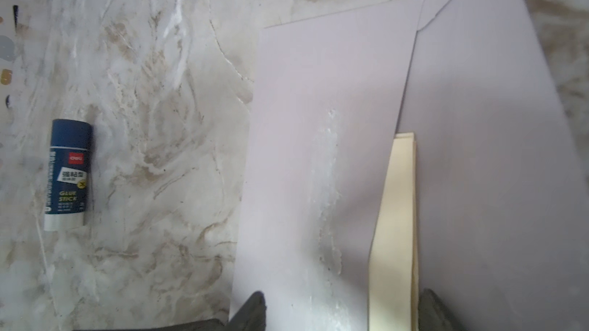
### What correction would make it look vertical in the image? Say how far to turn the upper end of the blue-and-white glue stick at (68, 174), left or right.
Turn it left by 1°.

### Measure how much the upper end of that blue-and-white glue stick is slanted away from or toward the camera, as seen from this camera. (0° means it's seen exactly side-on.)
0°.

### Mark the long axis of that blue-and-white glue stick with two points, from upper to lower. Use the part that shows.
(70, 119) and (67, 229)

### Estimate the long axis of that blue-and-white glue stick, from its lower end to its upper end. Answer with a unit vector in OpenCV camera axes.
[0.00, -1.00, 0.03]

